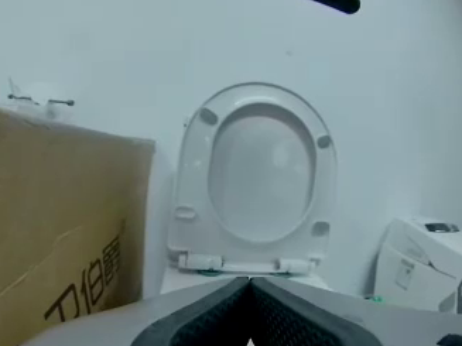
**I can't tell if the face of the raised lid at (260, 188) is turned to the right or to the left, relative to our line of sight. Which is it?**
to the right

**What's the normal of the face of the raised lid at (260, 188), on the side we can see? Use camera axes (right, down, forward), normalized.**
x=0.14, y=-0.06, z=-0.99

